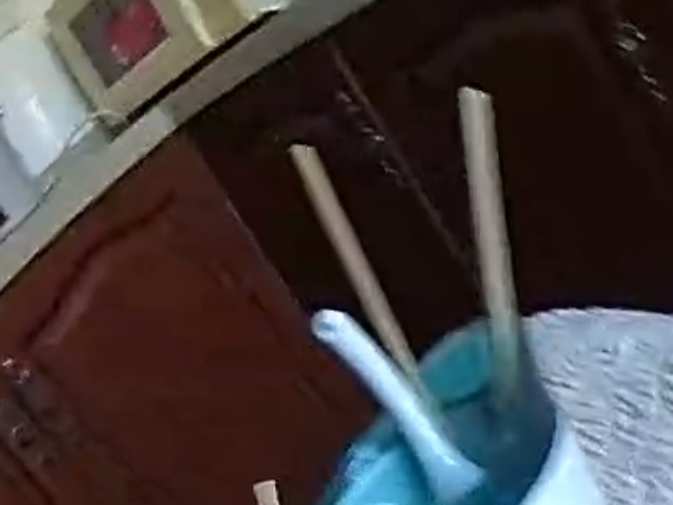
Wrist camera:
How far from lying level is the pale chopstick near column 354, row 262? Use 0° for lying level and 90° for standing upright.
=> 69°
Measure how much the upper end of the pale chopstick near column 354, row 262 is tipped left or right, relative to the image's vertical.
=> 26° left
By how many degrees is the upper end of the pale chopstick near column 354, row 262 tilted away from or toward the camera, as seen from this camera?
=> 5° away from the camera
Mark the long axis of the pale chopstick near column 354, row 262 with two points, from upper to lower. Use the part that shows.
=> column 298, row 141 and column 414, row 381
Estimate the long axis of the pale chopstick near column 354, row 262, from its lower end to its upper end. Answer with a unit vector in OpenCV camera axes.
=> x=-0.46, y=-0.88, z=0.11
